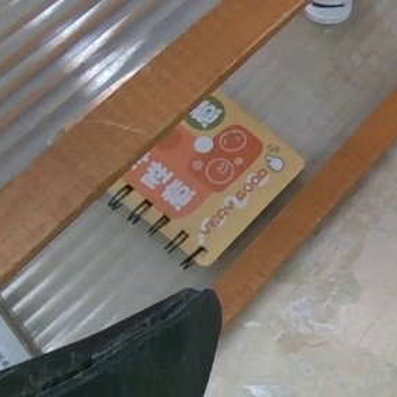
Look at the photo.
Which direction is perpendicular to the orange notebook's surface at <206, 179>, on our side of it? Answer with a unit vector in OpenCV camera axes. (-0.13, -0.32, -0.94)
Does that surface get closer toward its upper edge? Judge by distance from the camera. No.
